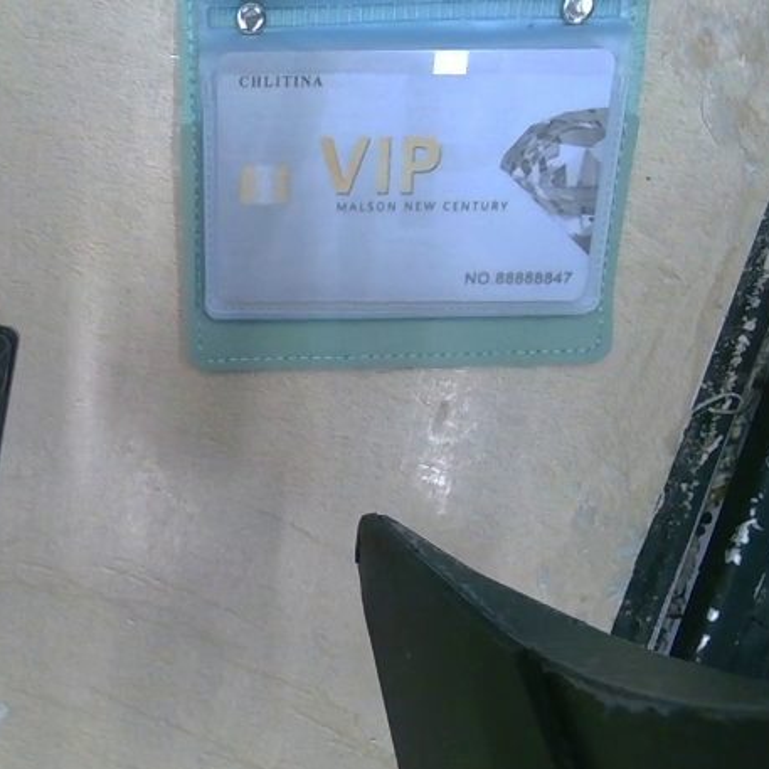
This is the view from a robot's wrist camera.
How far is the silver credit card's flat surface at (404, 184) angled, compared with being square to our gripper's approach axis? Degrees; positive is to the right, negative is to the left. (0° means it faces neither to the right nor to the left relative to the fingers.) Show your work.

Normal (right, down, forward): (0.17, 0.30, -0.94)
Fingers: (-0.17, -0.72, 0.67)
Result: -5

